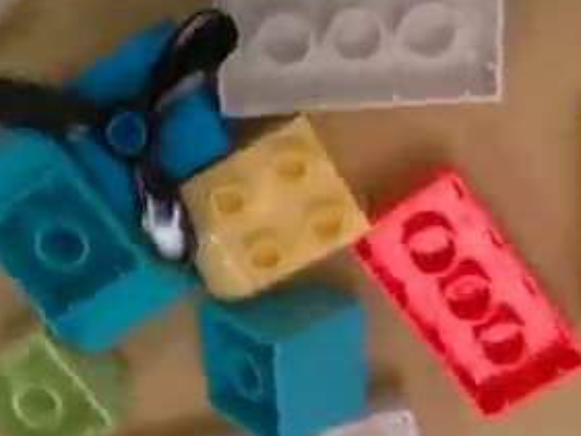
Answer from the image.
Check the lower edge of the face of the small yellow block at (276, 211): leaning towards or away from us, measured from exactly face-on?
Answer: Away
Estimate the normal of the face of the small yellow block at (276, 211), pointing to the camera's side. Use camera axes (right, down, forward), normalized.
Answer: x=-0.01, y=0.28, z=-0.96
